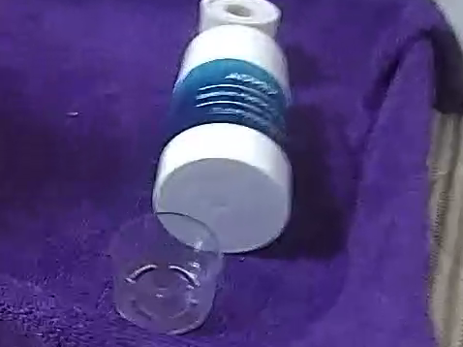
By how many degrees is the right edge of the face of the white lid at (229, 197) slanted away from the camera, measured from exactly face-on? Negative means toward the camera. -5
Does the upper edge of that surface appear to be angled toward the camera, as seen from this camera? Yes.
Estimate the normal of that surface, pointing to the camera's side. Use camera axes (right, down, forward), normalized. [-0.06, 0.62, -0.78]
